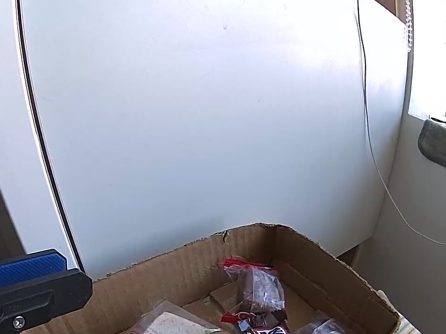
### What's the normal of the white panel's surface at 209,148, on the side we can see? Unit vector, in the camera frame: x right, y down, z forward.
[0.59, 0.27, -0.76]

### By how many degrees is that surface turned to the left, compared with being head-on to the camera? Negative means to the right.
-35

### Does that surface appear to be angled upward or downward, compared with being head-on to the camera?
Downward.

